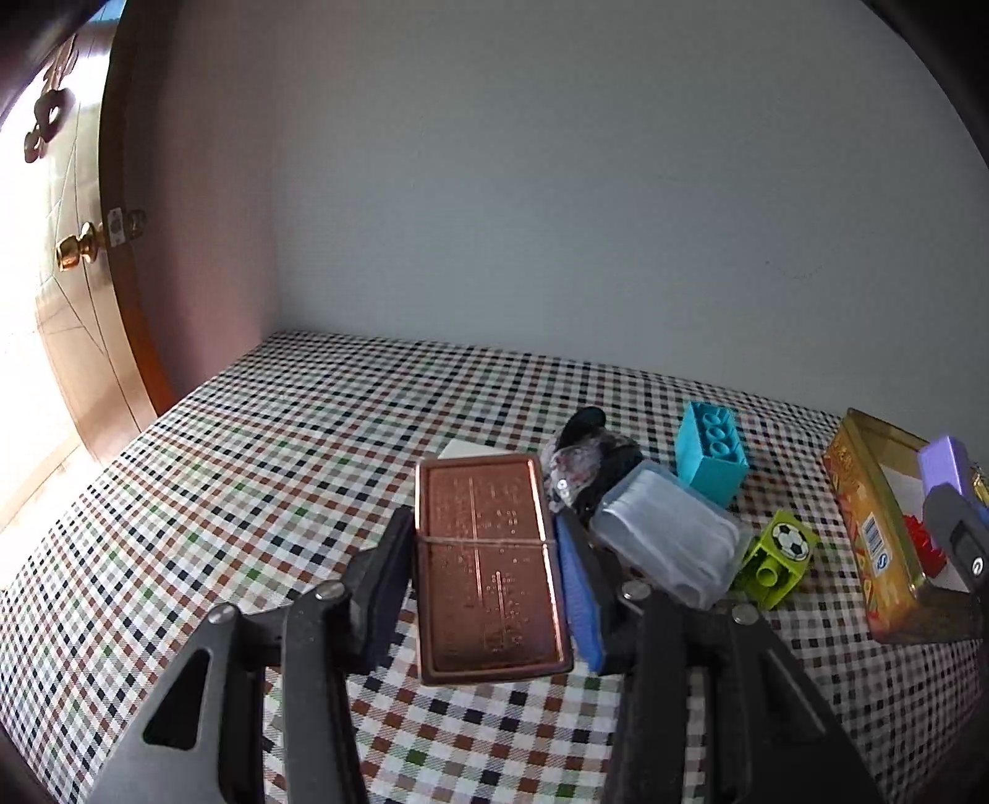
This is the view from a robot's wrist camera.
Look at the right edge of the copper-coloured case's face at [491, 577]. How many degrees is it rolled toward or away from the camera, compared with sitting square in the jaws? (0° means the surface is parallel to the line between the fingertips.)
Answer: toward by 2 degrees
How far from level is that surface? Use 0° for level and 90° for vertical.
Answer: 16 degrees
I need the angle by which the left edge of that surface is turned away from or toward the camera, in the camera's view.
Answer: 0 degrees
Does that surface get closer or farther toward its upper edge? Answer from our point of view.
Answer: farther
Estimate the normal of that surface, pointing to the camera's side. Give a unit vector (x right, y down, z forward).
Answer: (0.00, -0.67, -0.75)
